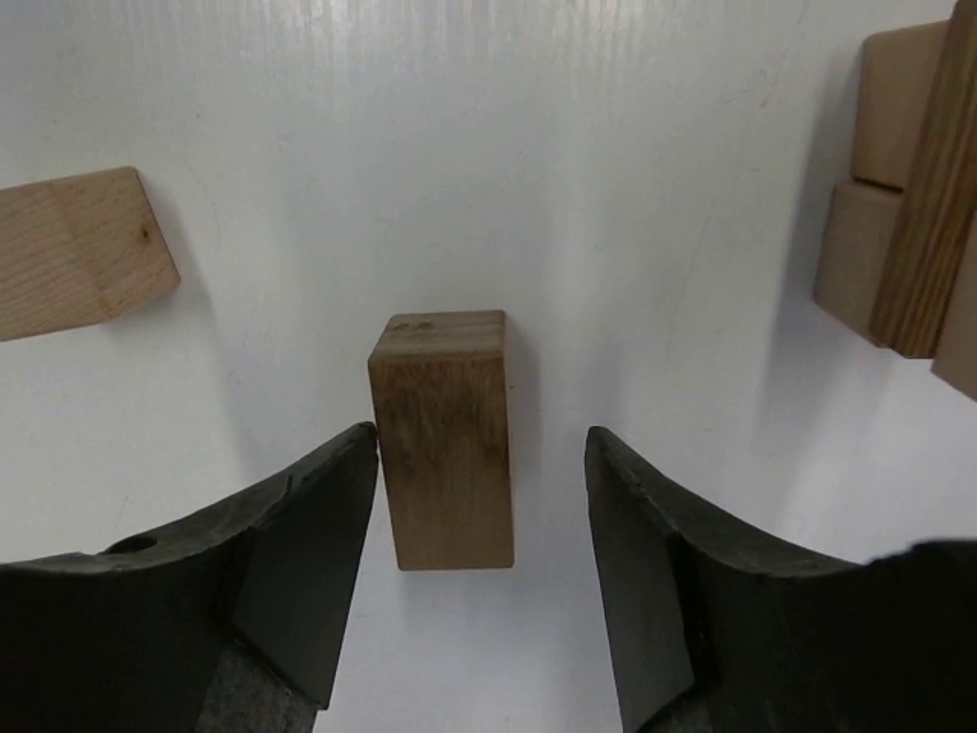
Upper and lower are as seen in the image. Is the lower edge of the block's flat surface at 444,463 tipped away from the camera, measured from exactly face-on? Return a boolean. True
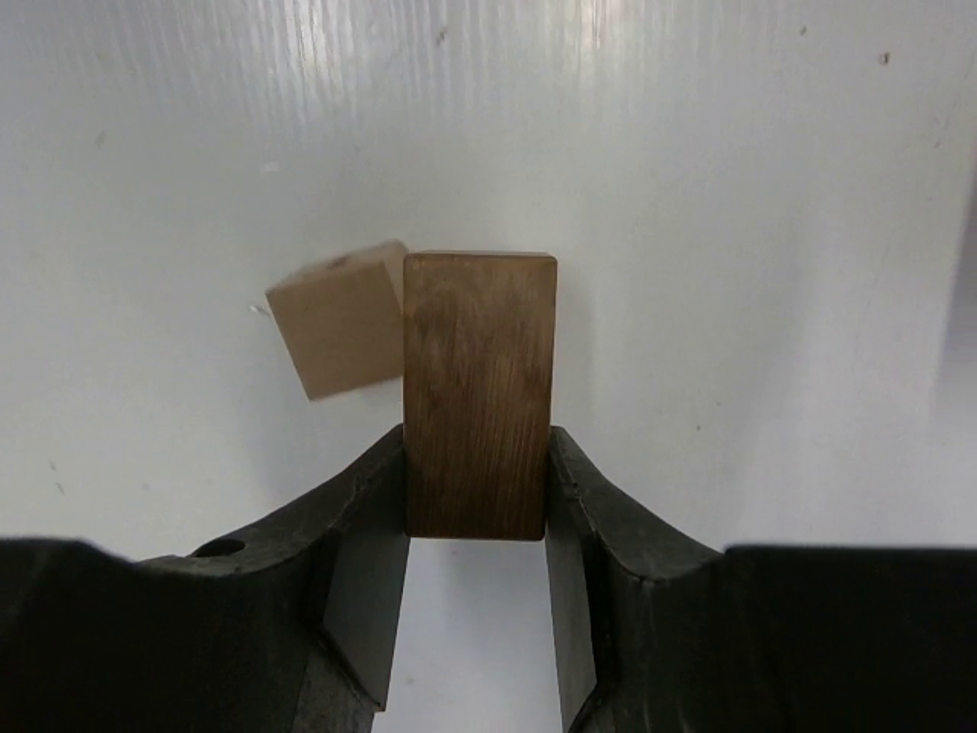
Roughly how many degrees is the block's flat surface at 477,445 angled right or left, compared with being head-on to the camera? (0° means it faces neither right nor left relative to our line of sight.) 0°.
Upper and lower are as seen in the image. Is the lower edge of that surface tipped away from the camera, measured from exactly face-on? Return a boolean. True
